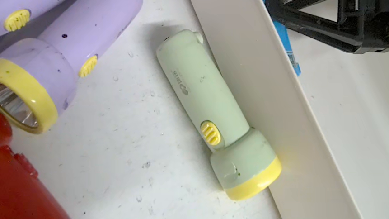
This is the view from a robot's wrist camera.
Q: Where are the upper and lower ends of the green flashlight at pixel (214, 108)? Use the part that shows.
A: (172, 35) and (261, 190)
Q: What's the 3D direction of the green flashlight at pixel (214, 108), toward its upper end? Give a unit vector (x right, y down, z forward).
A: [-0.51, -0.86, 0.04]
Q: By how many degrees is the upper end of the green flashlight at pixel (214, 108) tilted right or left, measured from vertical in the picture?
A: 30 degrees left
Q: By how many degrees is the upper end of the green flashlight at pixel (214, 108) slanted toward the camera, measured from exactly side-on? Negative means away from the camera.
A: -1
